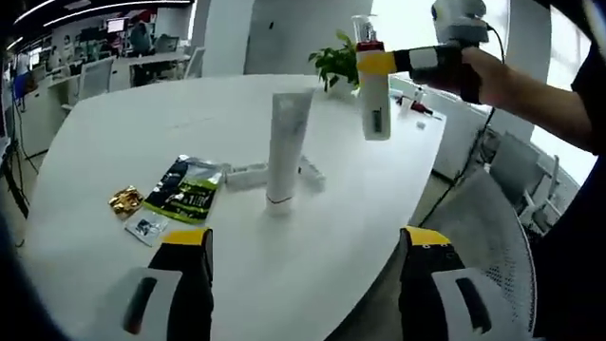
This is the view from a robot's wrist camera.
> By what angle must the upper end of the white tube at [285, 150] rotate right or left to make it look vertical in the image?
turn it left by 8 degrees
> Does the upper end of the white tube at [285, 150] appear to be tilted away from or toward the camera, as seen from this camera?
toward the camera
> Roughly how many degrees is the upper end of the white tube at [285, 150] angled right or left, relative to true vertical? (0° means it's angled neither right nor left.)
left by 1 degree
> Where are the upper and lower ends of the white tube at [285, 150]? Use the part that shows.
[294, 86] and [277, 213]
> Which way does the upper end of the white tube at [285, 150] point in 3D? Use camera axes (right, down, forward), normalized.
(0.16, -0.81, -0.56)
